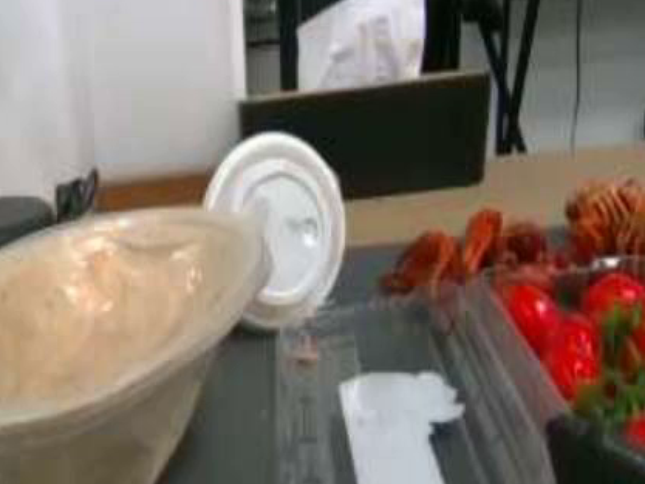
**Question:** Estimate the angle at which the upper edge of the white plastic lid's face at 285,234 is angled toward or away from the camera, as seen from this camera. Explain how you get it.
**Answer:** Normal (right, down, forward): [0.31, -0.08, -0.95]
Result: Away by 5°.

